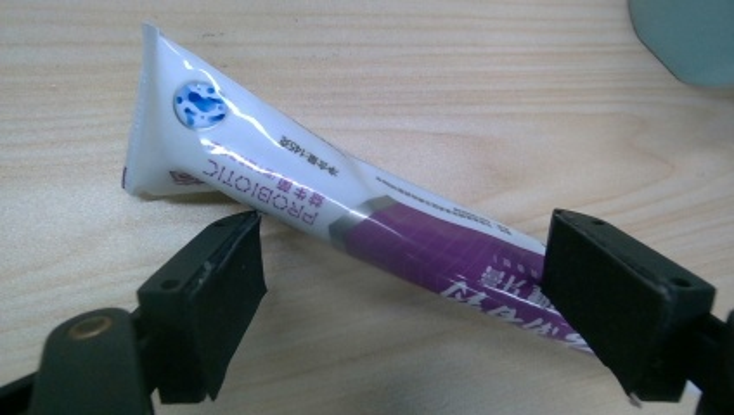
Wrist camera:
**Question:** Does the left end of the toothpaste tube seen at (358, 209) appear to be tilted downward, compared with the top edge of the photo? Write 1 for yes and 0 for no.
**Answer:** 0

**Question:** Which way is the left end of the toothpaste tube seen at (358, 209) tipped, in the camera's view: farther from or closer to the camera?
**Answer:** closer to the camera

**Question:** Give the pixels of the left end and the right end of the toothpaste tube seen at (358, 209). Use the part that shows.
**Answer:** (109, 95) and (599, 319)

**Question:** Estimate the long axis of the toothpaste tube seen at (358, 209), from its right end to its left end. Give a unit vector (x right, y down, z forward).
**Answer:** x=-0.90, y=-0.41, z=-0.15

